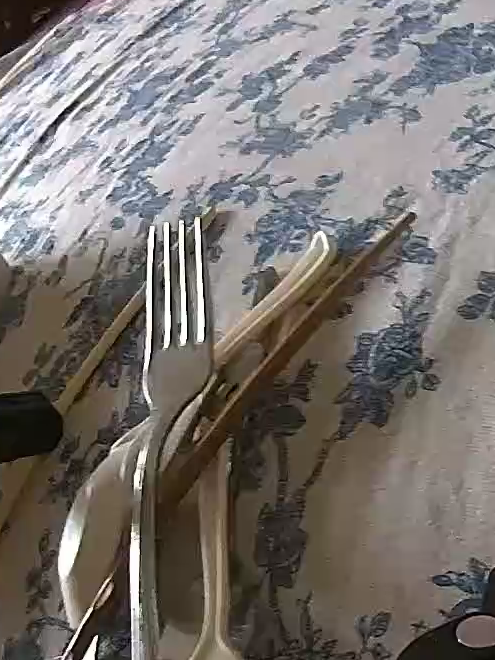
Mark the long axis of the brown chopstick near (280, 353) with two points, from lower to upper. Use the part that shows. (163, 503) and (411, 212)
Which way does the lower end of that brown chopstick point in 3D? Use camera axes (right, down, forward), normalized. [-0.65, 0.67, -0.35]
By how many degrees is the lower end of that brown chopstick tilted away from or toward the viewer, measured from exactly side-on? toward by 23°
